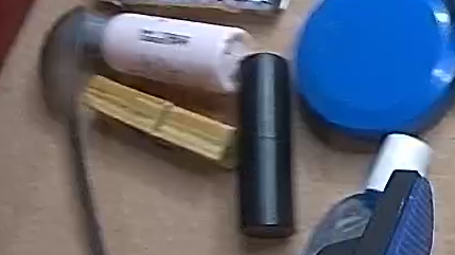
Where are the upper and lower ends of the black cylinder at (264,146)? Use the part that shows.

(267,52) and (266,239)

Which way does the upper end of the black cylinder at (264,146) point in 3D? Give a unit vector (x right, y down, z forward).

x=0.05, y=-0.94, z=0.33

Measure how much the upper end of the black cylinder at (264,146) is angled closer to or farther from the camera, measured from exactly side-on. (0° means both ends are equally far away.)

18° farther from the camera.

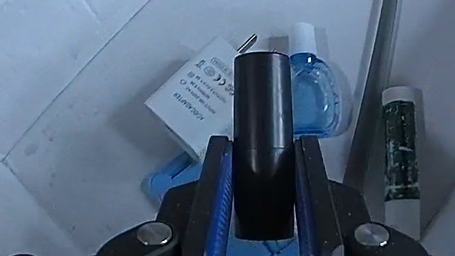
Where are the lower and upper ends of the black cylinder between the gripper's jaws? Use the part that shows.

(264,239) and (264,52)

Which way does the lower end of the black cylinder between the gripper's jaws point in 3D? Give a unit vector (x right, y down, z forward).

x=-0.01, y=1.00, z=-0.07

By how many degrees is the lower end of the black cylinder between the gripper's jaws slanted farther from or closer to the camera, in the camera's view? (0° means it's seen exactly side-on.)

2° closer to the camera.

